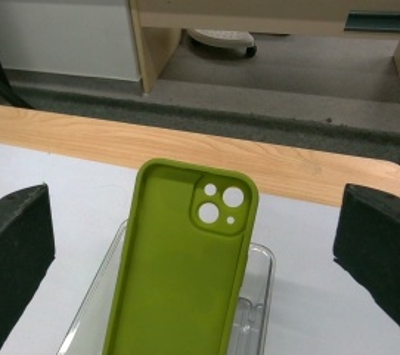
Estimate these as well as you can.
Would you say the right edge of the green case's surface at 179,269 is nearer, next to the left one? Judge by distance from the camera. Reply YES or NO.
YES

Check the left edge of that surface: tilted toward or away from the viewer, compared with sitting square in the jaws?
away from the viewer

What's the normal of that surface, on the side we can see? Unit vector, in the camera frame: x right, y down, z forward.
(-0.11, -0.08, -0.99)

